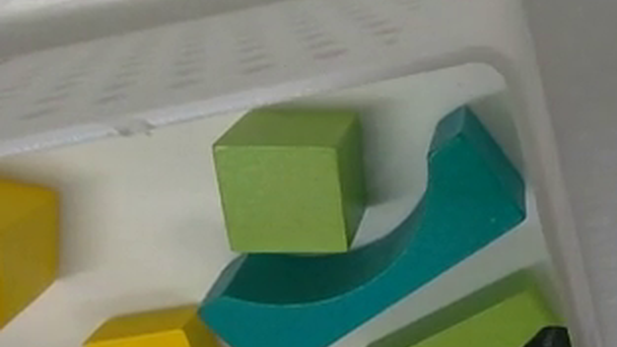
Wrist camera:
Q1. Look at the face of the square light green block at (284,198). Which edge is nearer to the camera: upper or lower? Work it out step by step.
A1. Normal (right, down, forward): [-0.23, 0.31, -0.92]
Result: upper

